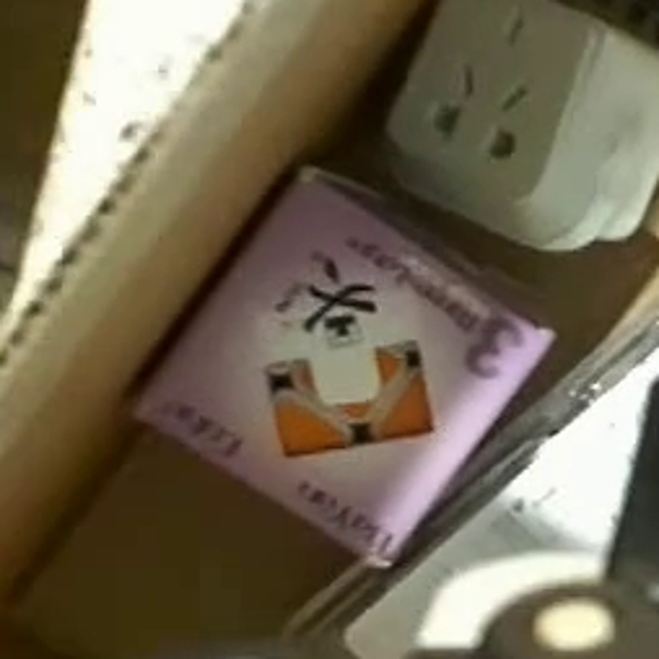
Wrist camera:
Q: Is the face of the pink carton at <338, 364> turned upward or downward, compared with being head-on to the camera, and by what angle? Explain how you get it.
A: Normal (right, down, forward): (-0.10, 0.20, -0.97)
Result: down by 13 deg
